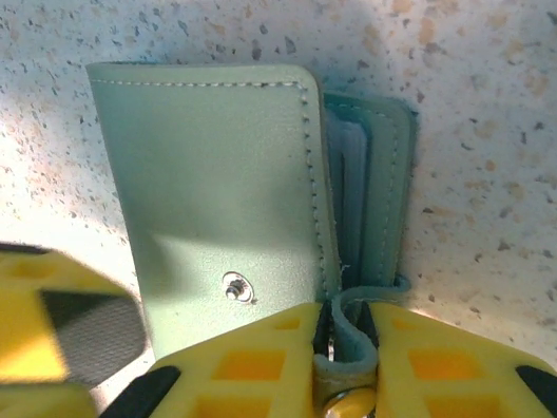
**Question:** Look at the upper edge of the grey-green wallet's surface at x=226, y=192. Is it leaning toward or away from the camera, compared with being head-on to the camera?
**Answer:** toward

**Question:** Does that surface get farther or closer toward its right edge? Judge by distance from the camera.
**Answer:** closer

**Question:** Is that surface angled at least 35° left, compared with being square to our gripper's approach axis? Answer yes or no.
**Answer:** no

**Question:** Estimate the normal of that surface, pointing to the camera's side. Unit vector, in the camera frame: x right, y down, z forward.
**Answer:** x=-0.53, y=0.41, z=-0.74

